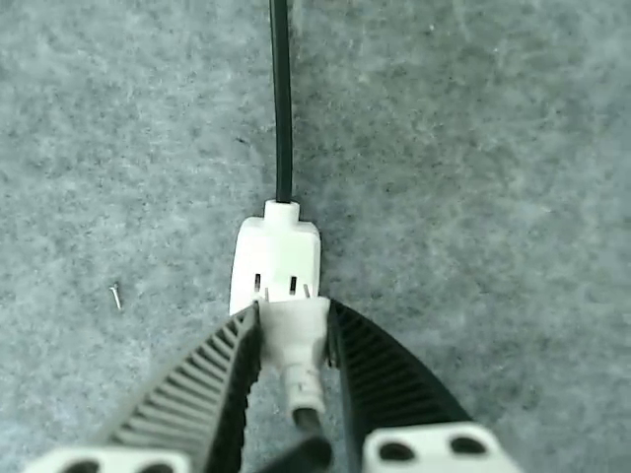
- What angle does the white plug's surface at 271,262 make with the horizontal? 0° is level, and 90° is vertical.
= 16 degrees
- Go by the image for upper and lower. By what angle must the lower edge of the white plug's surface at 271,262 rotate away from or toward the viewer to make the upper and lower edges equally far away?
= turn it 5 degrees toward the viewer
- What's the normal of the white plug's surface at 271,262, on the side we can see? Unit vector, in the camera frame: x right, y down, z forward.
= x=0.01, y=0.02, z=-1.00
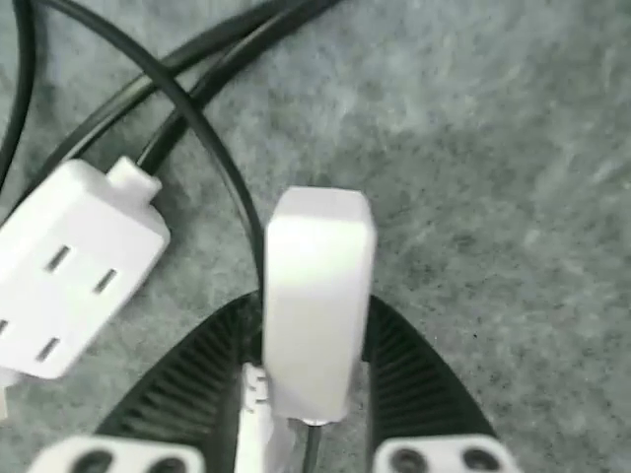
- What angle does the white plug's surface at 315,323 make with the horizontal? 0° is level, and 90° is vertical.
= 8 degrees
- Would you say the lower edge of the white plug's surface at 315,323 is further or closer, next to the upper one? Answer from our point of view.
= further
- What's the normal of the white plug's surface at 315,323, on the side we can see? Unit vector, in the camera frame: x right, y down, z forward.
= x=-0.12, y=0.43, z=-0.90
